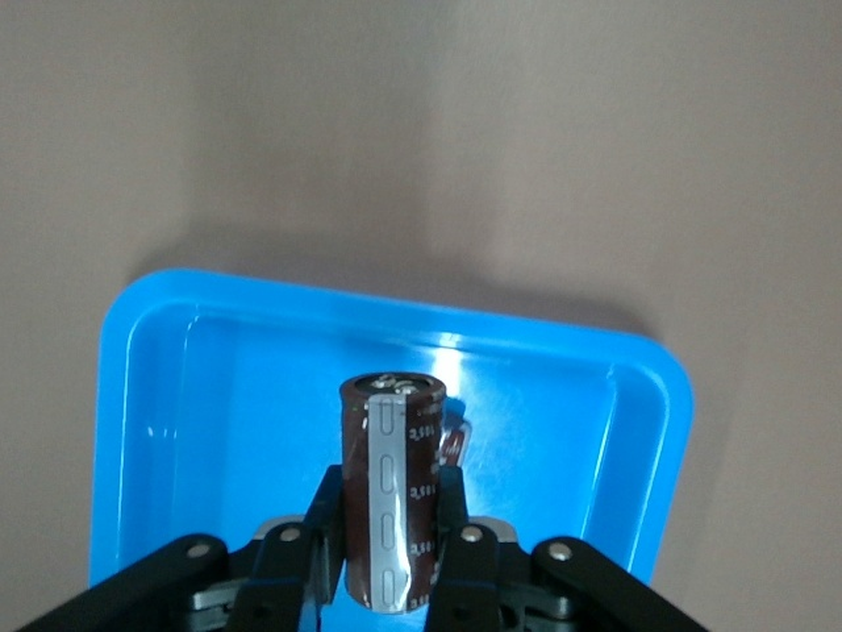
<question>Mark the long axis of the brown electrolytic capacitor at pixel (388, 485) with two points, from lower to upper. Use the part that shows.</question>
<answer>(392, 612) and (386, 372)</answer>
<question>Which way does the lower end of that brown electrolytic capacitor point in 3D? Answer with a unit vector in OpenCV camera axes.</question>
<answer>[0.02, 1.00, 0.06]</answer>
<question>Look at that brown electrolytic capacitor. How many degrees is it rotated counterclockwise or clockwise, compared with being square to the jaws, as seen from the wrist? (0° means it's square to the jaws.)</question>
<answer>0 deg</answer>
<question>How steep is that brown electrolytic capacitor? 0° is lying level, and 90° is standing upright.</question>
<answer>6 deg</answer>
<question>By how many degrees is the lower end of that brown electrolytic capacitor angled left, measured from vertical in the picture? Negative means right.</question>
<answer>-1</answer>
